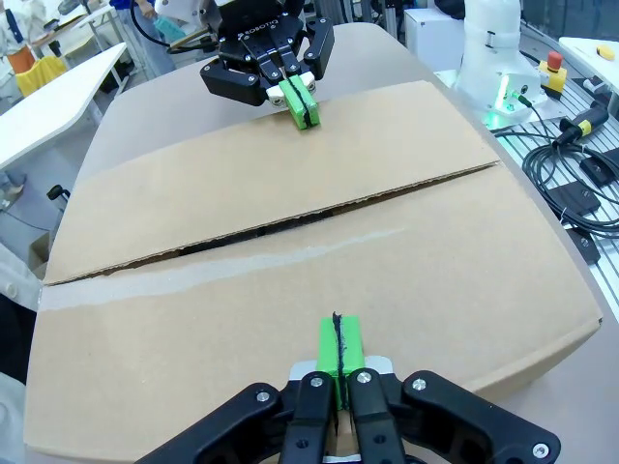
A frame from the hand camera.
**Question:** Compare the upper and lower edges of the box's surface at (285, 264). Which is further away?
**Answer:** Upper.

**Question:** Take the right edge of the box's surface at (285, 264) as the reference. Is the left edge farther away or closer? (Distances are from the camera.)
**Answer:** Farther away.

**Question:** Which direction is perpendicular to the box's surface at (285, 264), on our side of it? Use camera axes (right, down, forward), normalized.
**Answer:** (-0.16, -0.60, -0.79)

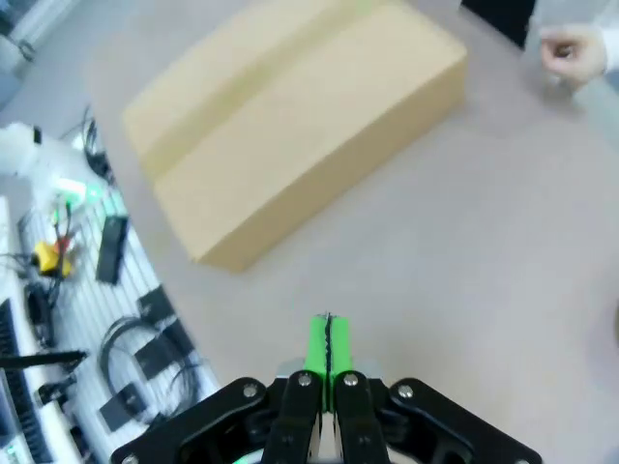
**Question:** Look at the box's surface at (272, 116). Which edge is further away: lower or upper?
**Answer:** Upper.

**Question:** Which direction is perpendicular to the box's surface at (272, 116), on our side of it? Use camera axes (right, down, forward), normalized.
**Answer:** (-0.26, -0.21, -0.94)

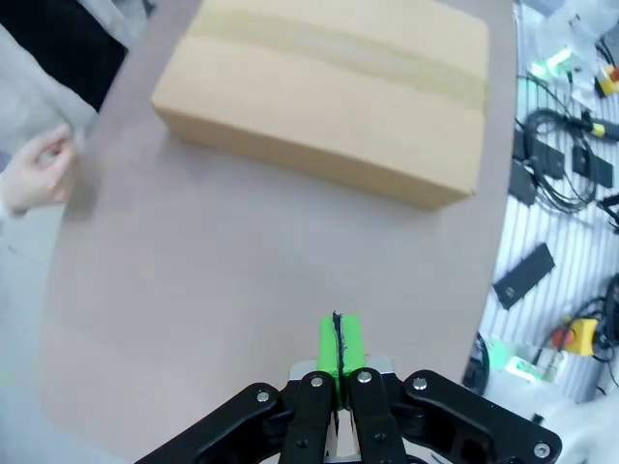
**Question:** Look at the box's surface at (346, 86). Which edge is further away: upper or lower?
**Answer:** Upper.

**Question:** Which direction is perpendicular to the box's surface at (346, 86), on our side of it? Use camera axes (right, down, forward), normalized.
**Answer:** (0.05, -0.07, -1.00)

